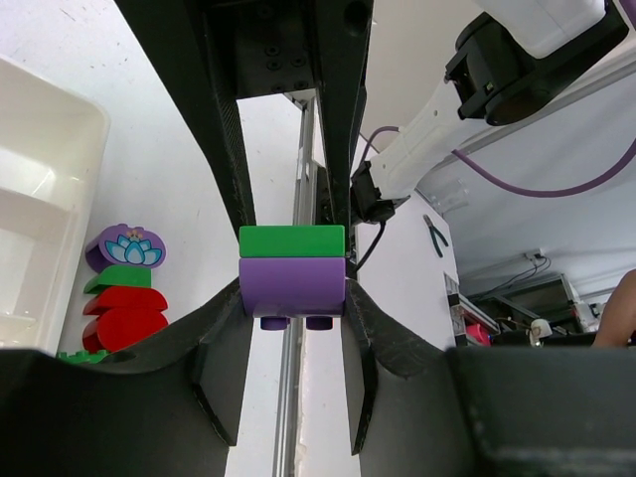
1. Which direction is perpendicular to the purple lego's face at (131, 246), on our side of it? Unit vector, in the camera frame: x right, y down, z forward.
[0.74, -0.36, -0.57]
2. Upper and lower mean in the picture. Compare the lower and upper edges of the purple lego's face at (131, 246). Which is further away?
the upper edge
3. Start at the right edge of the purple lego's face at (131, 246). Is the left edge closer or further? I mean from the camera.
closer
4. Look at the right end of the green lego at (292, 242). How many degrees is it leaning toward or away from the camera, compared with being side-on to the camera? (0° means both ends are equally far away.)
toward the camera by 4°
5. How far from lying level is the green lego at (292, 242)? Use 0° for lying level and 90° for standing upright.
48°
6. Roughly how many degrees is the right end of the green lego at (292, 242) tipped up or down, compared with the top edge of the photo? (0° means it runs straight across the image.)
0°
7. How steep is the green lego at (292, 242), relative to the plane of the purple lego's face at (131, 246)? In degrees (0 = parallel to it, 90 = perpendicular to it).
48°
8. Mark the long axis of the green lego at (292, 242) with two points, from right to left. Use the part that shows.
(344, 242) and (239, 242)
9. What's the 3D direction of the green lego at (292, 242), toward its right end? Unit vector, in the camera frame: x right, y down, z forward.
[1.00, -0.01, 0.00]
